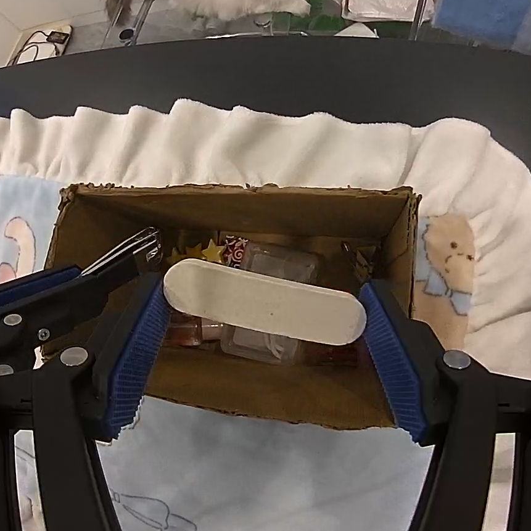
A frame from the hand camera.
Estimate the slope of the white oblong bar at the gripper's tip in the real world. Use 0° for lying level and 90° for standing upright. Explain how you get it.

Ends: right x=365, y=326; left x=164, y=277
Axis, left to right (right, down, forward): x=0.97, y=0.24, z=0.01
Up: x=-0.22, y=-0.11, z=-0.97
Result: 14 degrees

